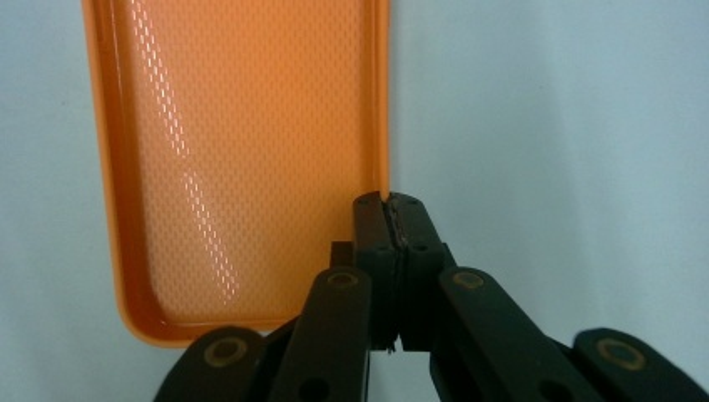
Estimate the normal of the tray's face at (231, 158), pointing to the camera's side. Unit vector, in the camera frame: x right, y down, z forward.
x=0.11, y=0.14, z=-0.98
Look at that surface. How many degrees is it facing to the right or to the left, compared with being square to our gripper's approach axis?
6° right.
